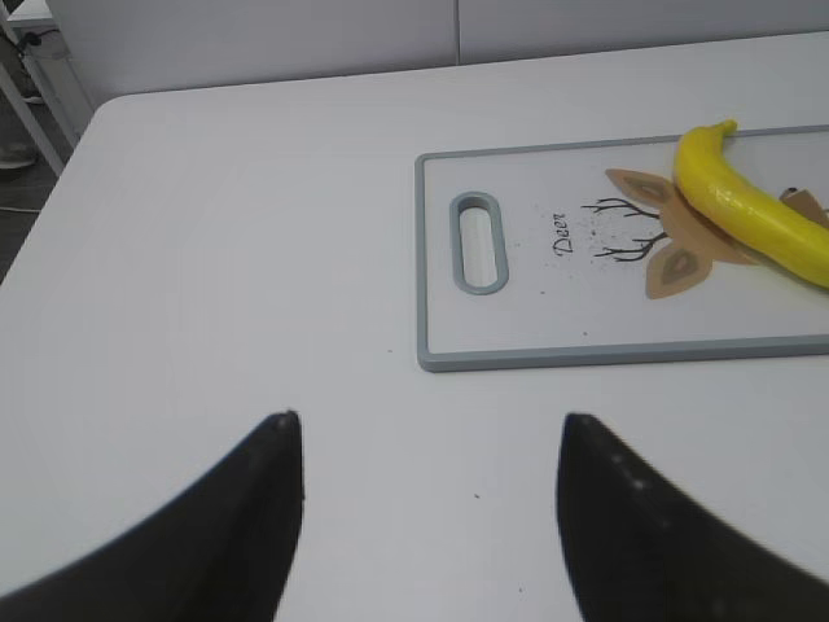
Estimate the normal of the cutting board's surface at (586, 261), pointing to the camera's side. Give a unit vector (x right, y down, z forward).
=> (-0.08, -0.64, -0.77)
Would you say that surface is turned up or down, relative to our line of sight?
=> up
